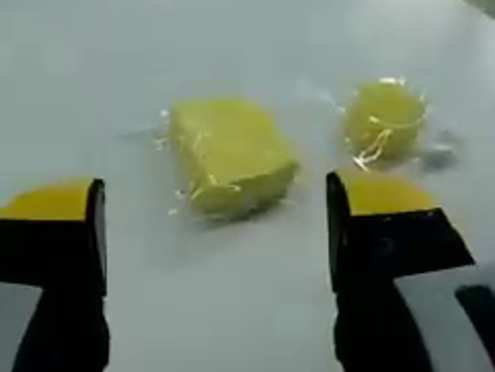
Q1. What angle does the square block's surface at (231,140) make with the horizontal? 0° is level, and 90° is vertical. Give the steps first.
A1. Normal (right, down, forward): (0.25, -0.60, -0.76)
Up: (0.24, -0.64, -0.73)
Result: 2 deg

